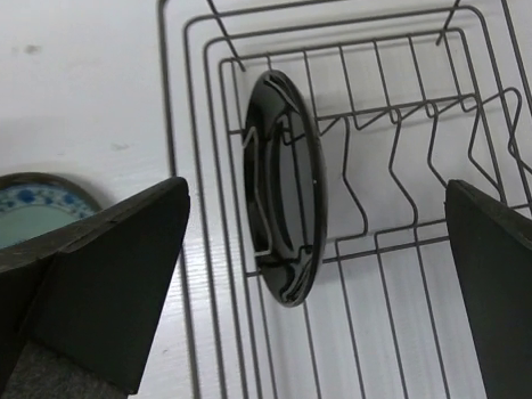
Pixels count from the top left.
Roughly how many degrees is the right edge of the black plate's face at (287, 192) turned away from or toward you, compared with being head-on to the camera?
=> 69 degrees toward.
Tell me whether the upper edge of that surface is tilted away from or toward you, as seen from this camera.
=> Toward.
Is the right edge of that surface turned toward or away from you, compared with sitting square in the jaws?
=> Toward.
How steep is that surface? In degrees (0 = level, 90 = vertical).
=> 67 degrees.
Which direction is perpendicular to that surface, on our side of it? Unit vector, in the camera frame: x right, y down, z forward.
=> [-0.94, 0.11, -0.31]
